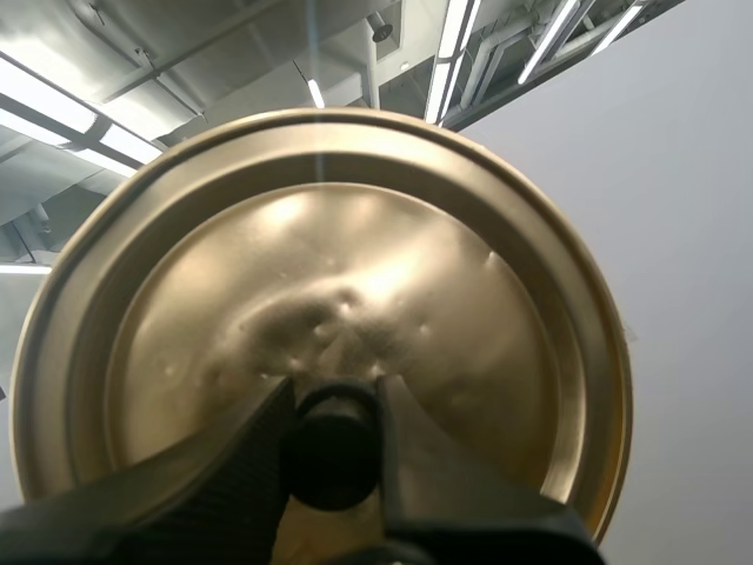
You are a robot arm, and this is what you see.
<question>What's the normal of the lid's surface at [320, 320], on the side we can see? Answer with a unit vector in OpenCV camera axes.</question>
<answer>x=0.02, y=0.00, z=-1.00</answer>
